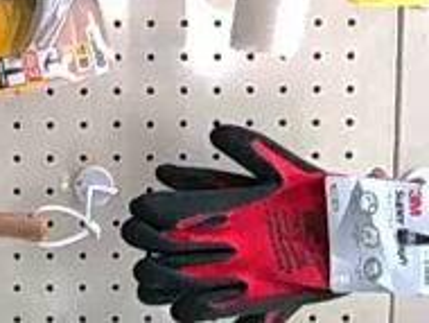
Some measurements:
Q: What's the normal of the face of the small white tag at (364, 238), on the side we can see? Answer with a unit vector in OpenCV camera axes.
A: [0.61, 0.13, -0.78]
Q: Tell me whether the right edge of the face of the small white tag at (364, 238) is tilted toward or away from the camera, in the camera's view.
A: away from the camera
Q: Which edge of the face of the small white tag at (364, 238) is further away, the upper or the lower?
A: the lower edge
